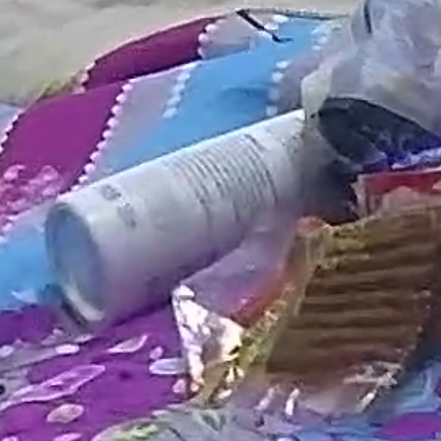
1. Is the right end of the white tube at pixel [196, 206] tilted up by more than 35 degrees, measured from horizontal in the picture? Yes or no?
No.
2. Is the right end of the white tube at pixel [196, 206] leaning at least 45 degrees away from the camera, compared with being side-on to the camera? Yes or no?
No.
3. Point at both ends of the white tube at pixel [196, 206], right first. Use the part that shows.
[344, 138] and [53, 283]
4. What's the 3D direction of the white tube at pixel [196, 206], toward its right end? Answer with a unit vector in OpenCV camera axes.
[0.82, -0.40, 0.41]
